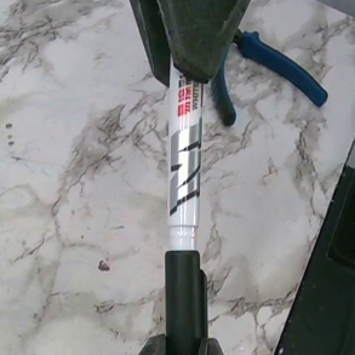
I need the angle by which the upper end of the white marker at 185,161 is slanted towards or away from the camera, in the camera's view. Away from the camera by 7°
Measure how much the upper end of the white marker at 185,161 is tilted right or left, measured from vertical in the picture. Right by 2°
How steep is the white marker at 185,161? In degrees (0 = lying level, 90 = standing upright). 36°
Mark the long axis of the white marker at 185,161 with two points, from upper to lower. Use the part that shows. 188,64 and 182,250
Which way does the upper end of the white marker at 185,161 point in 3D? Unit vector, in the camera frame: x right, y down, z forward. x=0.04, y=-1.00, z=0.09
